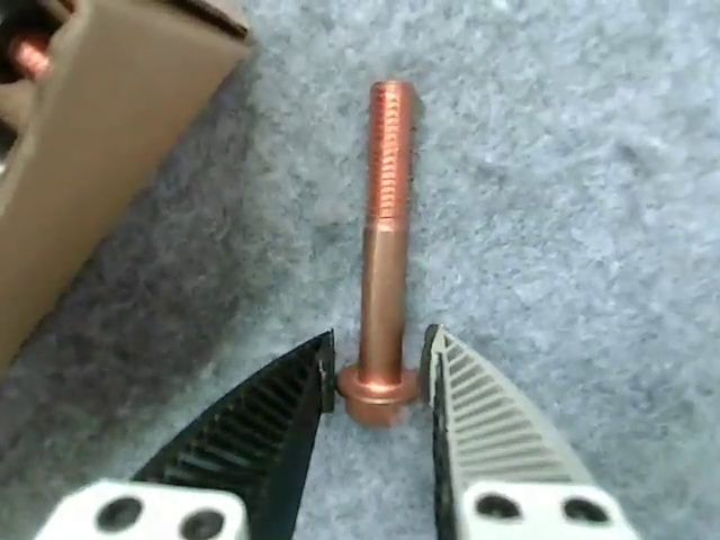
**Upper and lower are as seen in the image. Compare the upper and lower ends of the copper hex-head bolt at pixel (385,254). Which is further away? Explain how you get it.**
Ends: lower (376,425); upper (394,81)
Axis, upper to lower (right, down, forward): (-0.04, 0.97, 0.23)
Result: lower

